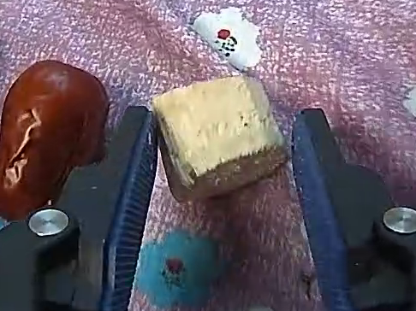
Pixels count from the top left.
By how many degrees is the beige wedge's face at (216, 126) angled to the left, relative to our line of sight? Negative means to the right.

11

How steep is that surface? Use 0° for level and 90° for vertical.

4°

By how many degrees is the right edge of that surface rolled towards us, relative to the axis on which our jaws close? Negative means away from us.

10

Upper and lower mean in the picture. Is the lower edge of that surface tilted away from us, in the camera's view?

no

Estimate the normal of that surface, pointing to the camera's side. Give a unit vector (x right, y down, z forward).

[-0.19, -0.26, -0.95]

